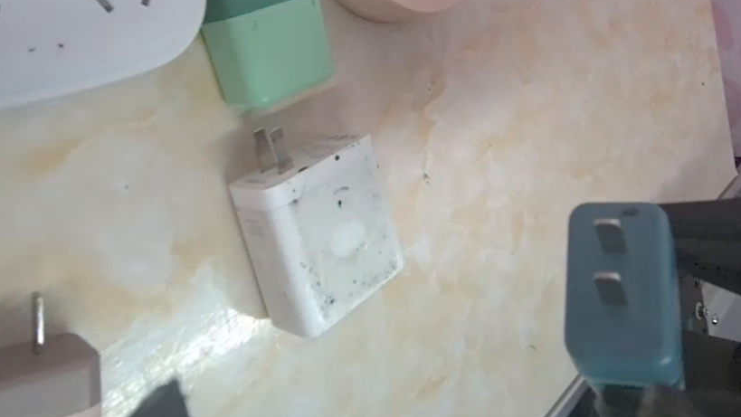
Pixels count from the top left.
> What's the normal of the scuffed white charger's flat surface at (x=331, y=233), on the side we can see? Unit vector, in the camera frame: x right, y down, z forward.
x=0.65, y=0.09, z=-0.75
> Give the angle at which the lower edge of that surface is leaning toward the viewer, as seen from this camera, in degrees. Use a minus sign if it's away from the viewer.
-9
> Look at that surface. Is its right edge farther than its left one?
Yes.
